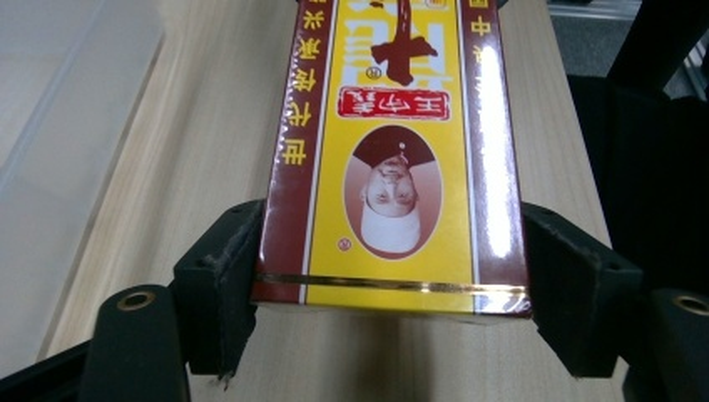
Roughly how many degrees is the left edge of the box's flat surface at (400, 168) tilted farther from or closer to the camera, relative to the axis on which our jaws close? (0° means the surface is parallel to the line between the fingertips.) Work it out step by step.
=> Normal (right, down, forward): [-0.04, -0.33, -0.94]
Line between the fingertips: [1.00, 0.00, 0.00]
Result: 2° farther from the camera
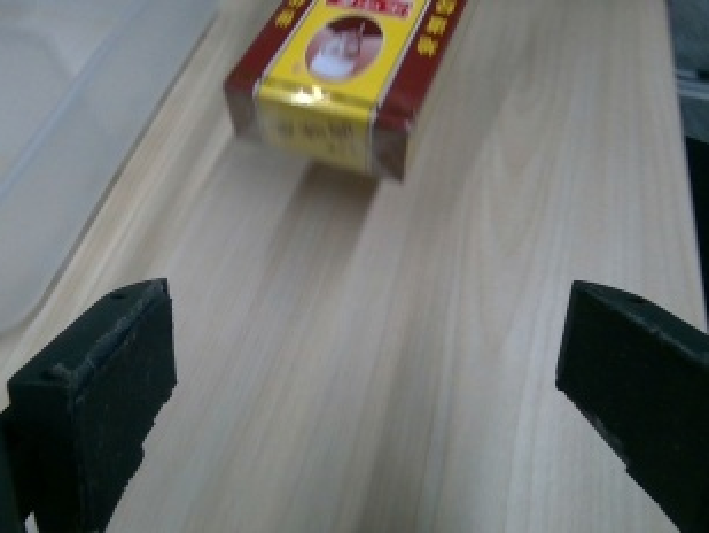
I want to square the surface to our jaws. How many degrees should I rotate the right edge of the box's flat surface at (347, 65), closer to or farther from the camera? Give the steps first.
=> Normal (right, down, forward): [-0.03, -0.44, -0.90]
Line between the fingertips: [1.00, 0.00, 0.06]
Result: turn it 5° farther from the camera
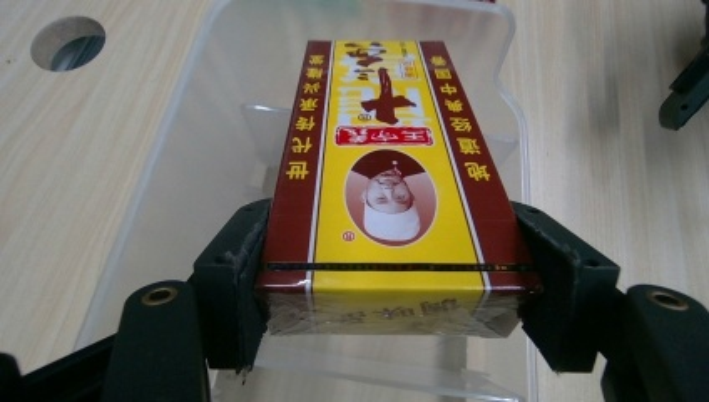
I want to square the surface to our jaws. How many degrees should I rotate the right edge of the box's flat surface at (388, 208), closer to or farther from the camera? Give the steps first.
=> Normal (right, down, forward): [0.01, -0.63, -0.77]
Line between the fingertips: [1.00, 0.00, 0.00]
Result: turn it 1° closer to the camera
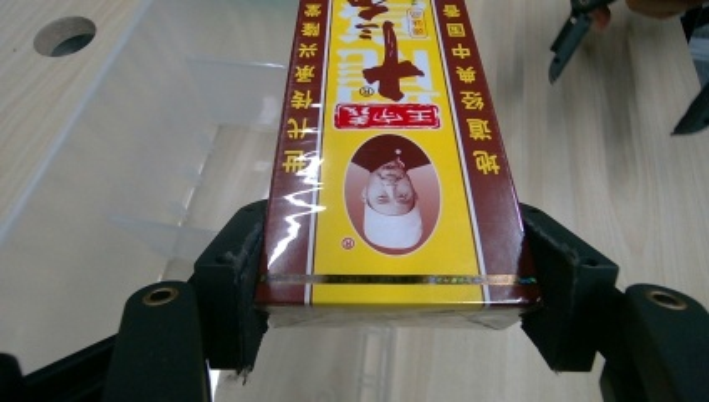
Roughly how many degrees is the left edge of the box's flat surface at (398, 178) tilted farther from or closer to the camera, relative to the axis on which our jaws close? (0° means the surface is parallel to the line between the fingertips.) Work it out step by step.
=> Normal (right, down, forward): [0.01, -0.47, -0.88]
Line between the fingertips: [1.00, 0.00, 0.00]
Result: 1° closer to the camera
